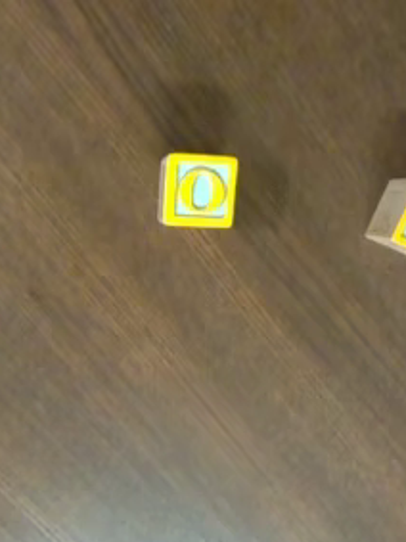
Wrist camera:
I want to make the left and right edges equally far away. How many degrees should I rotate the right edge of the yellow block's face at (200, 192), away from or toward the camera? Turn it toward the camera by 8°
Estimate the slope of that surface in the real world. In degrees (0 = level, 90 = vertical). 2°
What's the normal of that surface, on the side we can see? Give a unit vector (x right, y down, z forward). [0.14, 0.13, -0.98]
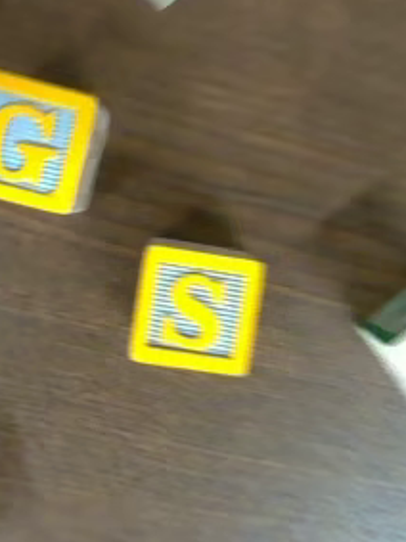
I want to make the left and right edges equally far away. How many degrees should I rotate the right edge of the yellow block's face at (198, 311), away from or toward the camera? 0°
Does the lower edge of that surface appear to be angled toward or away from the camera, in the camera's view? Away from the camera
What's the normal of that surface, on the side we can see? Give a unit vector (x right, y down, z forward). [0.01, 0.13, -0.99]
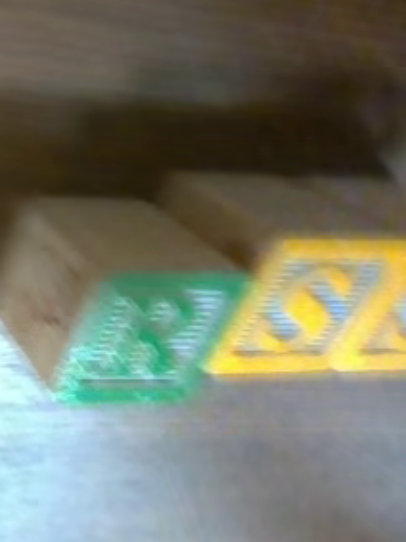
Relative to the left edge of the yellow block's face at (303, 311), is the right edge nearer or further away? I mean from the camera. Further away
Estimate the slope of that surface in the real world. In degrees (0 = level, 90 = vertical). 2°
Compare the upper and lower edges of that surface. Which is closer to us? The upper edge
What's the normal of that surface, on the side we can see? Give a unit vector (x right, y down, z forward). [0.59, 0.46, -0.66]
